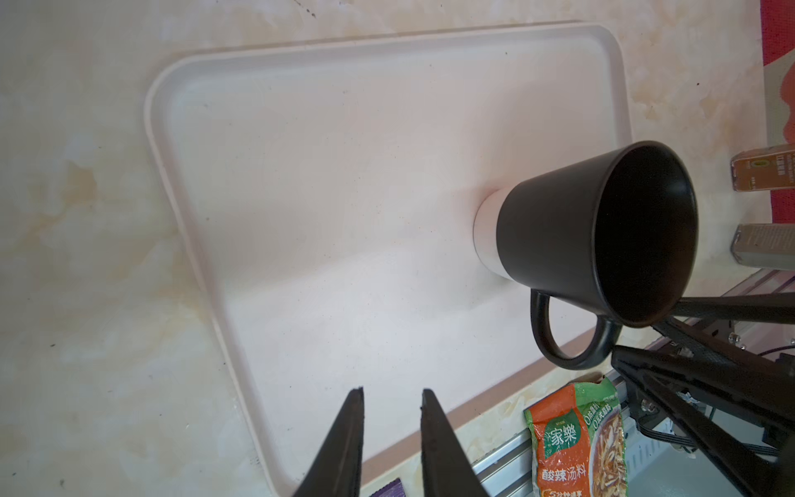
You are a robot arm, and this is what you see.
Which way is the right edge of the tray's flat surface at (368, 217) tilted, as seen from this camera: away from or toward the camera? away
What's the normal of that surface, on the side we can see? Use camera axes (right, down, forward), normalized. (0.35, 0.06, -0.93)
